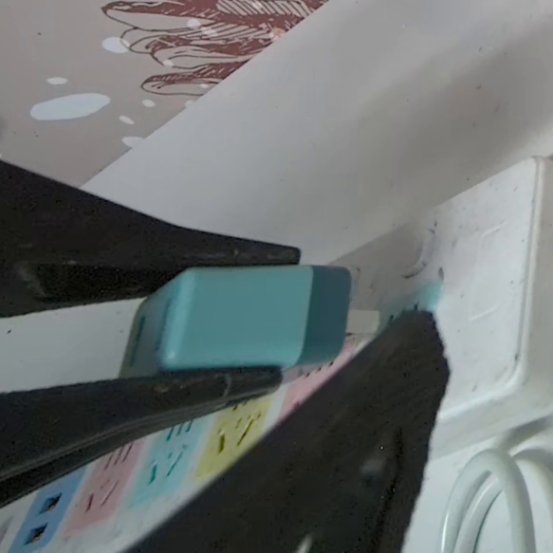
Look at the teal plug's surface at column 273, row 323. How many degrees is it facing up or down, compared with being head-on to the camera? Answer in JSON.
{"direction": "up", "degrees": 11}
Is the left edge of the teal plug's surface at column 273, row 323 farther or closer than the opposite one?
Closer
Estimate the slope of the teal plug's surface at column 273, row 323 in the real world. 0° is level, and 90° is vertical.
85 degrees
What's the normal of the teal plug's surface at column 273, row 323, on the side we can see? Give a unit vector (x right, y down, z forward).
x=0.42, y=-0.20, z=-0.88
